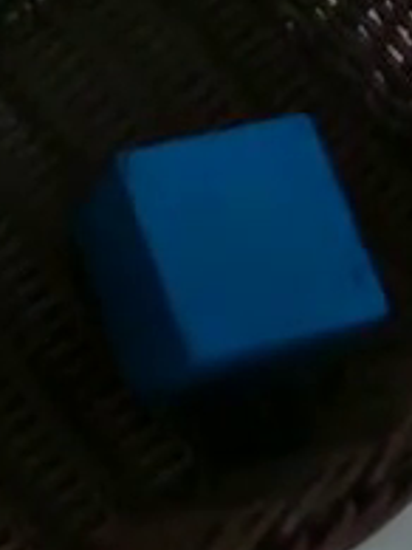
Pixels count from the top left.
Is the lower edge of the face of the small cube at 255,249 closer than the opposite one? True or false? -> True.
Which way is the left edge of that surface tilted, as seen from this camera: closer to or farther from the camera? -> Closer.
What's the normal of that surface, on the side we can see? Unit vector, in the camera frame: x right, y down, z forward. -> [0.29, -0.26, -0.92]
